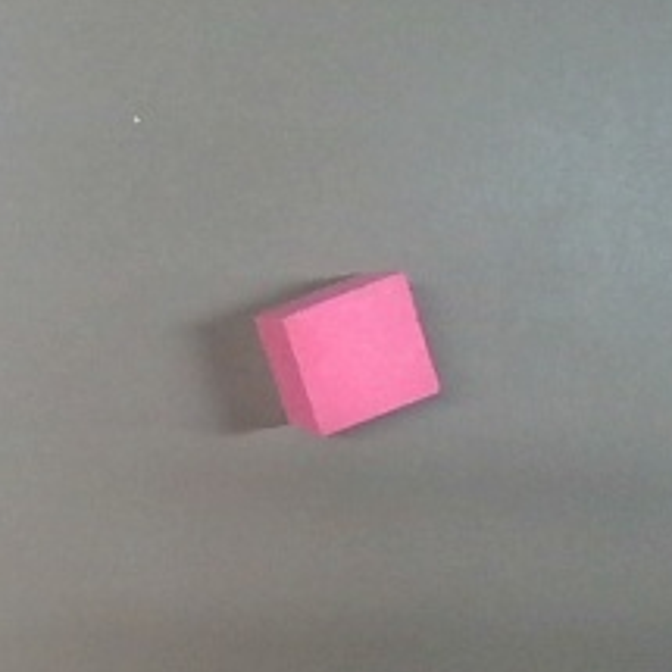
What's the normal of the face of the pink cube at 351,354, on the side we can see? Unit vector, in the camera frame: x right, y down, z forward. [0.26, 0.03, -0.96]
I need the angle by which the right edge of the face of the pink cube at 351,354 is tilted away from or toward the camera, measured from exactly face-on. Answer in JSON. {"direction": "away", "degrees": 16}
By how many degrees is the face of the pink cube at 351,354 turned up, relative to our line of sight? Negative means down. -3
